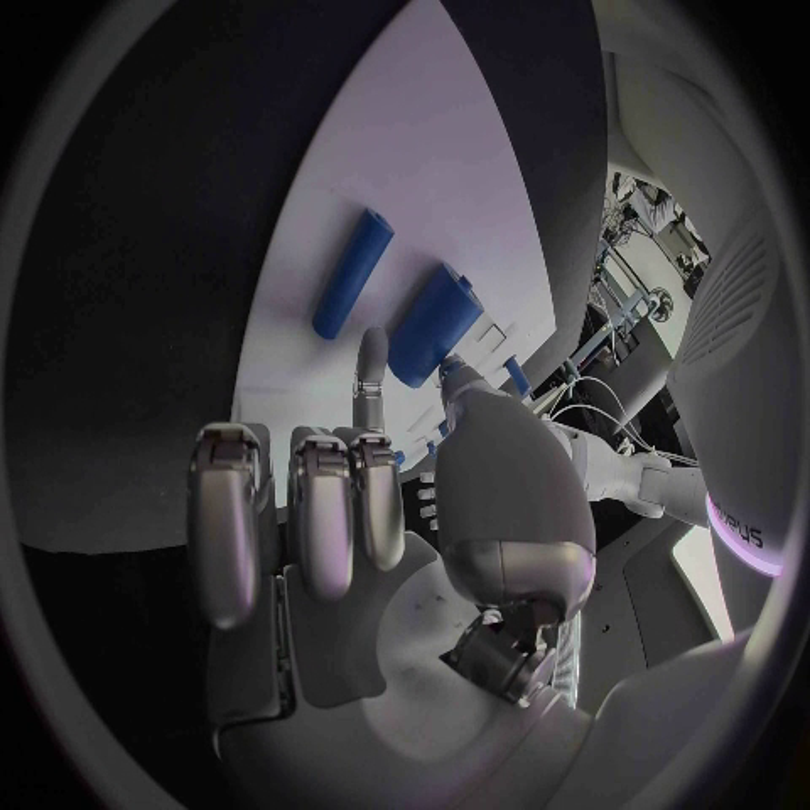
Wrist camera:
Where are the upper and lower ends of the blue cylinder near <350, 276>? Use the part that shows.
<382, 217> and <321, 335>
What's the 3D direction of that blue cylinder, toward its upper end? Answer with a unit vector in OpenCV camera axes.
x=0.61, y=-0.58, z=-0.54
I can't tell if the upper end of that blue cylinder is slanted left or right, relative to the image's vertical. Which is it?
right
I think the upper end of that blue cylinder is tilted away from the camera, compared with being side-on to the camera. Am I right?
no
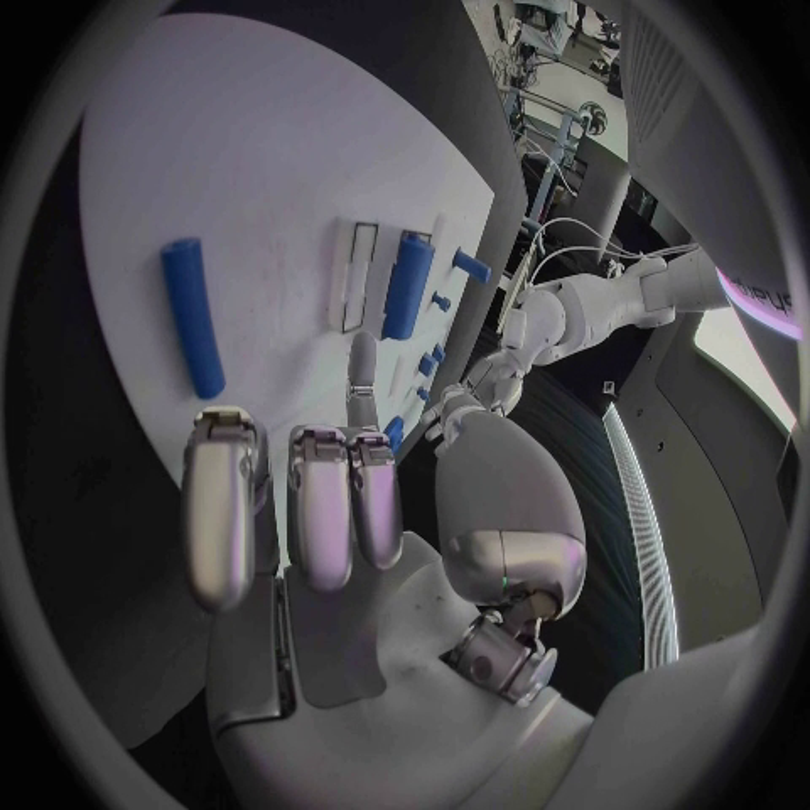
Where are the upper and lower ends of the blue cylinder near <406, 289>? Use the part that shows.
<418, 236> and <394, 341>
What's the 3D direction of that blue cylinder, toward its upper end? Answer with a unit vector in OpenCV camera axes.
x=0.26, y=-0.70, z=-0.66
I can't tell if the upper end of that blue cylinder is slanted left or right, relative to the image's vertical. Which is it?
right
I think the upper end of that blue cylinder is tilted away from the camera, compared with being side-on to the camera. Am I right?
no
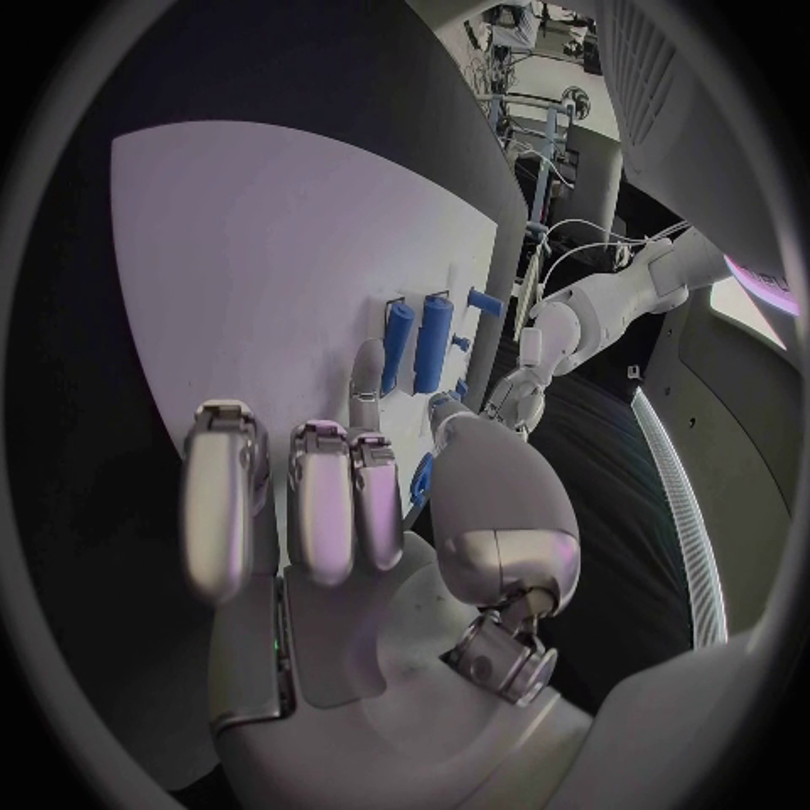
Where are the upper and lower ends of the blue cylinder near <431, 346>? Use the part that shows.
<441, 297> and <422, 394>
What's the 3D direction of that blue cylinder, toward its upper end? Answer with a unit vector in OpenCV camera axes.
x=0.16, y=-0.80, z=-0.58
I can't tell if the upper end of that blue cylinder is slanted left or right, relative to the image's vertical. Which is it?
right
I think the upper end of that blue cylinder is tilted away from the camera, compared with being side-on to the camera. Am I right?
no
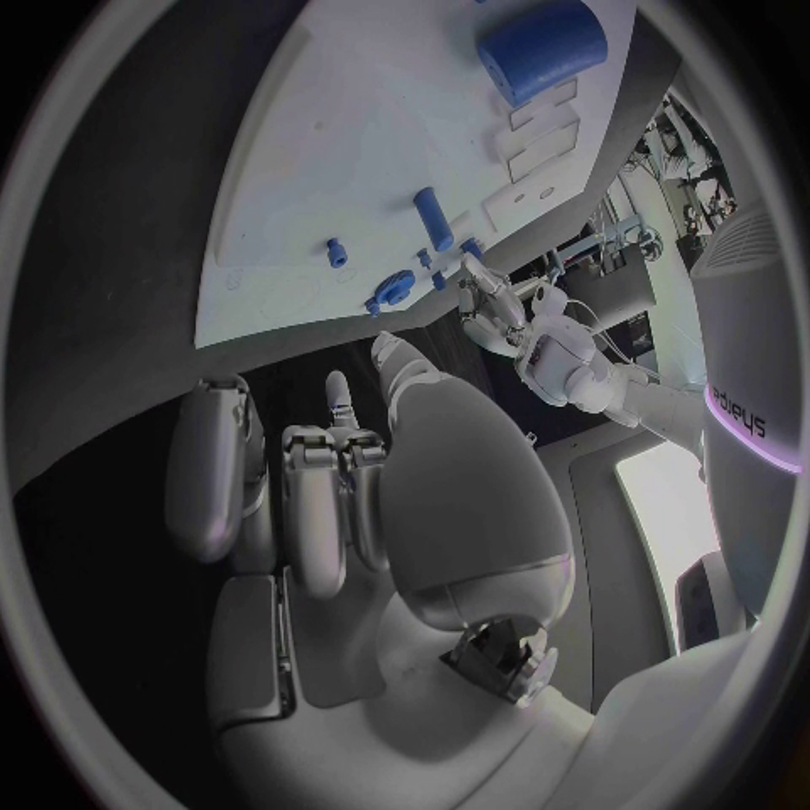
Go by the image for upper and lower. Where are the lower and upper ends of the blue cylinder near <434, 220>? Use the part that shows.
<447, 248> and <421, 191>
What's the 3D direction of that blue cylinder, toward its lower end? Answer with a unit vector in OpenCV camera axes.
x=0.43, y=0.89, z=0.14
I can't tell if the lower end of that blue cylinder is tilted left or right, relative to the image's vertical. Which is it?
right
